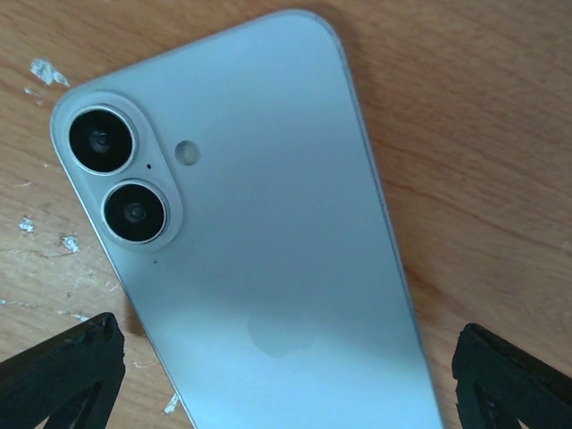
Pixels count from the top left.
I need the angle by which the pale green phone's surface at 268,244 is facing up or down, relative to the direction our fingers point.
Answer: Up by 11 degrees.
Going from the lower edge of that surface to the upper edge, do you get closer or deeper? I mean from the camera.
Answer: Closer.
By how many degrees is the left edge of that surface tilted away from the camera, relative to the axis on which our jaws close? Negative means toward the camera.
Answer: -2
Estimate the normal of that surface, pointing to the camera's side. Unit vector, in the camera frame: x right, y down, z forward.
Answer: x=0.03, y=0.28, z=-0.96
